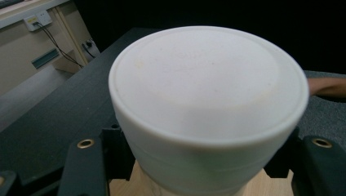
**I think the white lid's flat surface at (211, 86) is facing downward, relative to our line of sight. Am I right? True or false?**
false

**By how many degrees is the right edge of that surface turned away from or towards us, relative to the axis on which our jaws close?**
1 deg towards us

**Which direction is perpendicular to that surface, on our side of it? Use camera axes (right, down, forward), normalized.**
x=-0.02, y=-0.65, z=-0.76

